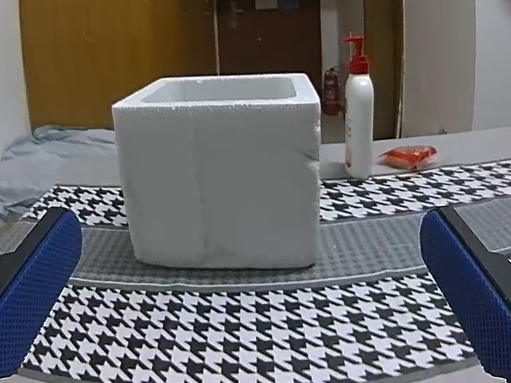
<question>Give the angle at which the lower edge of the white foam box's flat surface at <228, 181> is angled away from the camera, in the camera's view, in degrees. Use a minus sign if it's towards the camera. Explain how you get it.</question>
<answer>Normal (right, down, forward): [-0.03, 0.41, -0.91]
Result: 23</answer>
